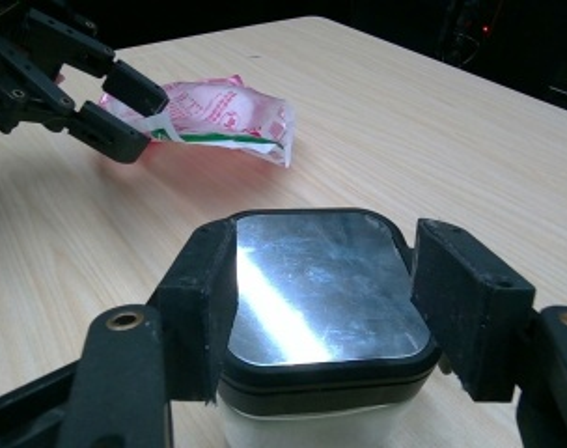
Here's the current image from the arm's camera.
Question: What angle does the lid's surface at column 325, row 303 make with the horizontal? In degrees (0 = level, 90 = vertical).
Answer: 1 degree

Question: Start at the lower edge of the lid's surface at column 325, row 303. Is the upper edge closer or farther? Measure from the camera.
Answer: Farther

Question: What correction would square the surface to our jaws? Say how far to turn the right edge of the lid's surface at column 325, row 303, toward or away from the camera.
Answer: Turn it toward the camera by 4 degrees

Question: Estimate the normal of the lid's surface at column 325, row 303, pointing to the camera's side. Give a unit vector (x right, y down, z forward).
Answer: x=0.06, y=-0.75, z=-0.66

